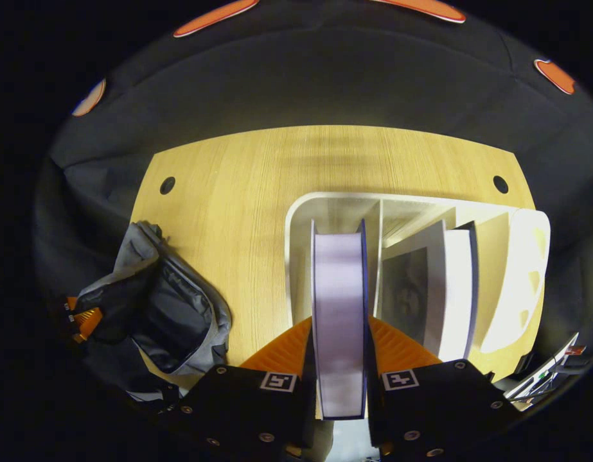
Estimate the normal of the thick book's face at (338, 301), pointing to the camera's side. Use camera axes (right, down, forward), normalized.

(-0.14, -0.29, -0.95)

